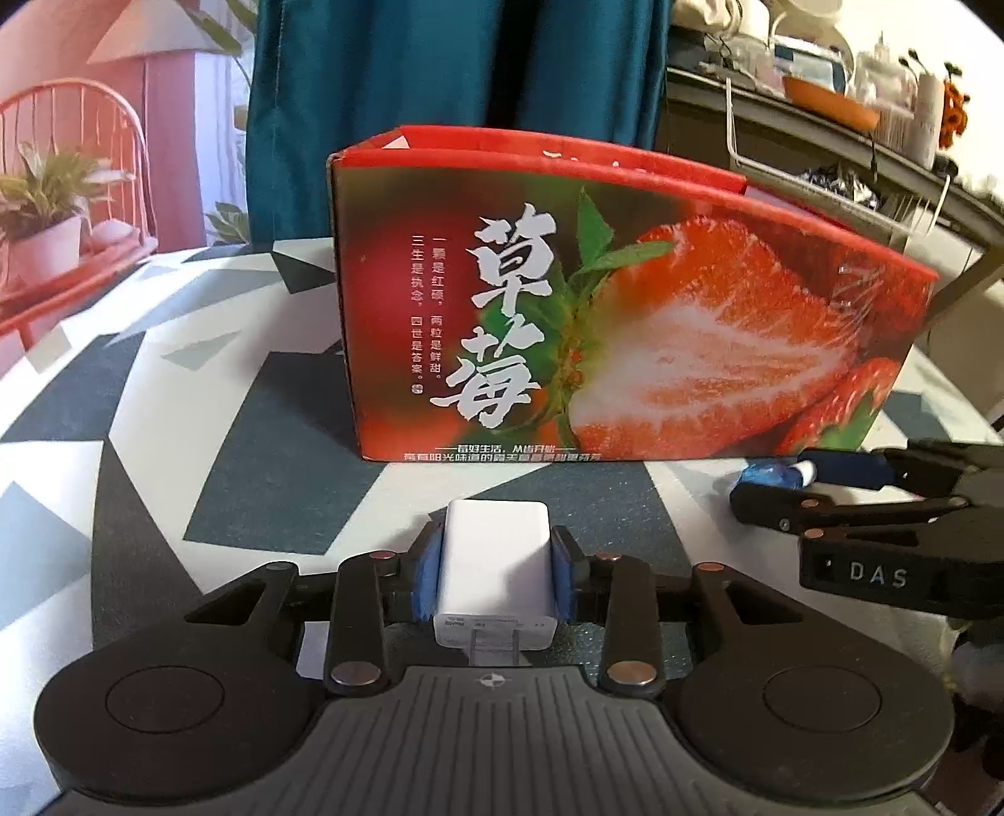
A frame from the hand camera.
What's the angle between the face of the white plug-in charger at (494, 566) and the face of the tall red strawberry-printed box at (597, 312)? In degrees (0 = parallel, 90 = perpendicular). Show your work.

Normal (right, down, forward): (0.06, -0.78, -0.62)
Other normal: (0.10, 0.59, -0.80)
Result: 87 degrees

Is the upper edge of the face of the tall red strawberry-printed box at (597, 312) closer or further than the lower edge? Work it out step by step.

Normal (right, down, forward): (0.10, 0.59, -0.80)
Result: closer

